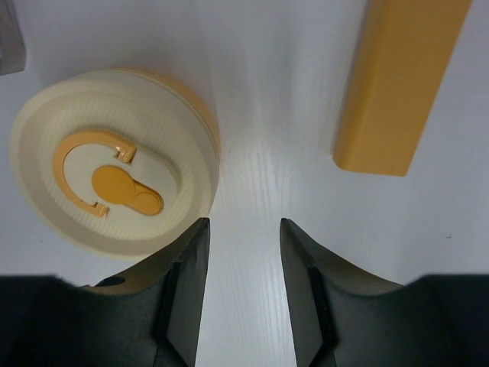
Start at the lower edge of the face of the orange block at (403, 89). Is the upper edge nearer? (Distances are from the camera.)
Yes
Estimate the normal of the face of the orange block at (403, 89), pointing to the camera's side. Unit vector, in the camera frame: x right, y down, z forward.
(-0.04, 0.45, -0.89)
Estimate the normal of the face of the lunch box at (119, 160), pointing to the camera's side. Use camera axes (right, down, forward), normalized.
(-0.05, 0.43, -0.90)
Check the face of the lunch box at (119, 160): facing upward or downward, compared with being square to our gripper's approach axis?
Up
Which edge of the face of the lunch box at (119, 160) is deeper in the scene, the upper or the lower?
Lower
